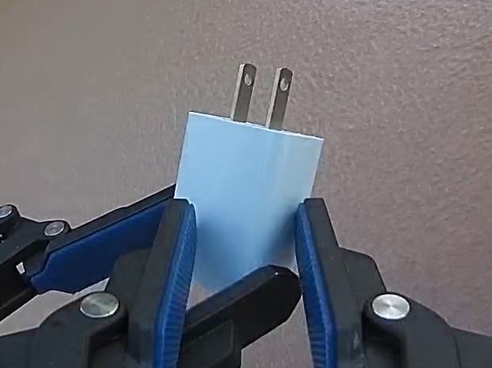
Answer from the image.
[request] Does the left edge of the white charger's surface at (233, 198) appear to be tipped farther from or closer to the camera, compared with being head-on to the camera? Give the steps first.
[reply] Normal (right, down, forward): x=-0.56, y=0.06, z=-0.82
Result: farther from the camera
